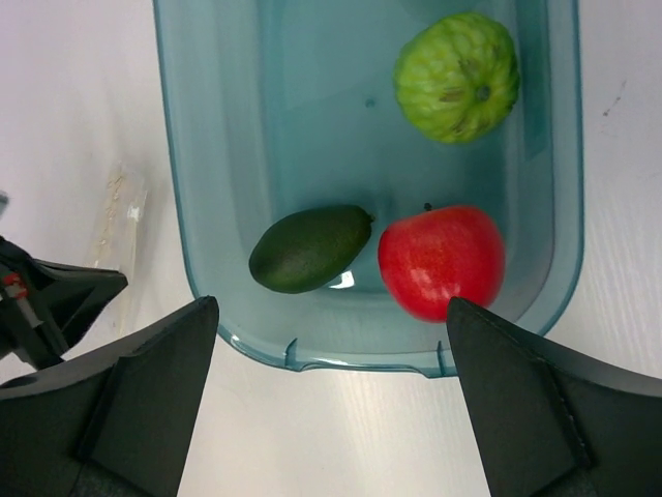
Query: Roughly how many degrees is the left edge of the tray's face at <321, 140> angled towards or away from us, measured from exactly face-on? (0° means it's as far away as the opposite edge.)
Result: 23 deg away
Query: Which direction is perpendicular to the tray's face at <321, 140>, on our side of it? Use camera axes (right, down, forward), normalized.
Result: x=-0.36, y=0.10, z=-0.93
